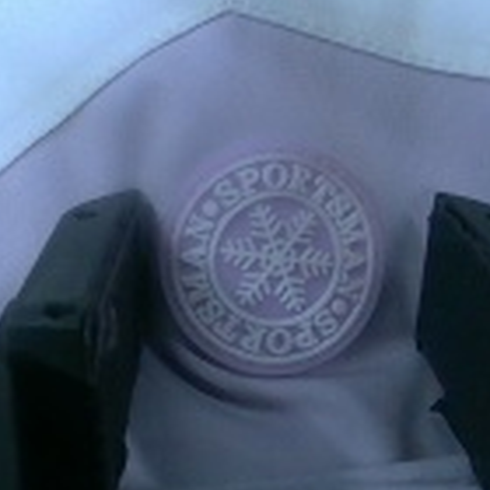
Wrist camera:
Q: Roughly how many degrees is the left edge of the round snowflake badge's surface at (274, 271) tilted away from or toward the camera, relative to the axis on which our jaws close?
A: 0 degrees
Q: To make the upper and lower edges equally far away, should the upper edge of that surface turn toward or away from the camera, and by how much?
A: Turn it toward the camera by 2 degrees
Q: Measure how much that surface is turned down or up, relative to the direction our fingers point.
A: Up by 24 degrees
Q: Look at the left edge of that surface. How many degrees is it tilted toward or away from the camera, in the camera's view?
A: Toward by 5 degrees
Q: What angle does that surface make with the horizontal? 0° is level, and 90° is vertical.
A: 16 degrees
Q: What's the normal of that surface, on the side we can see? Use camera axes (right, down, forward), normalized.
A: [0.05, -0.08, -1.00]
